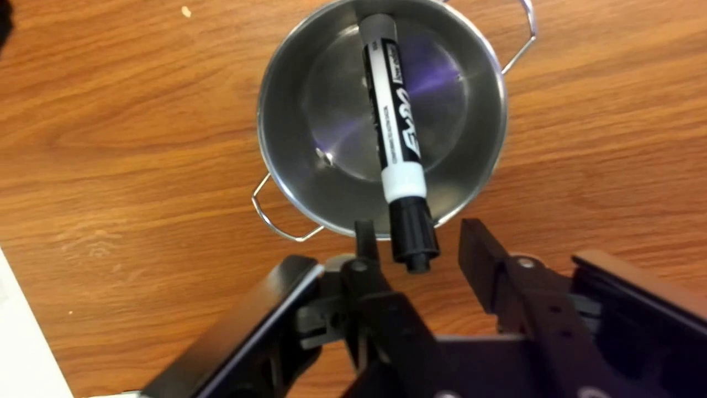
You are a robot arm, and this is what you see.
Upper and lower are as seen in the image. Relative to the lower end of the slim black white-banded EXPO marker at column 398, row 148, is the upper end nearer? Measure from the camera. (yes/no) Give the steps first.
Ends: upper column 373, row 15; lower column 421, row 272
Axis, lower to upper (right, down, forward): x=-0.14, y=-0.94, z=0.30
Result: No

